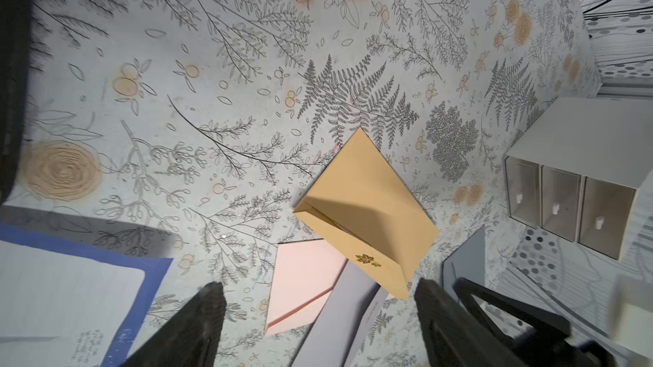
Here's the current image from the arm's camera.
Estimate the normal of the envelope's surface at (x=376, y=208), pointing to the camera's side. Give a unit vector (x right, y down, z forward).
x=0.49, y=0.27, z=-0.83
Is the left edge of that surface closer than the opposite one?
Yes
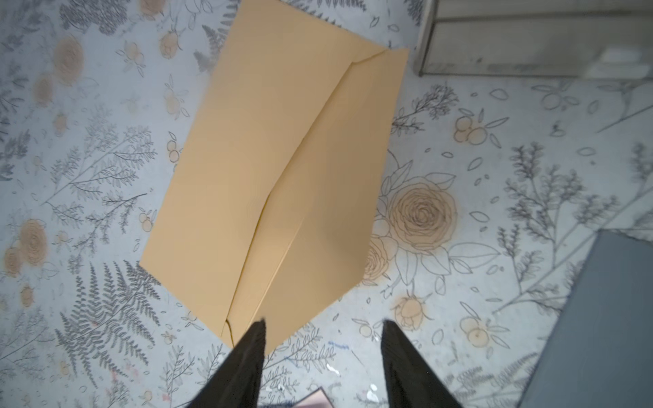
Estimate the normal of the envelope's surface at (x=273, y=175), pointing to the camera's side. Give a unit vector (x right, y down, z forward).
x=-0.25, y=0.04, z=-0.97
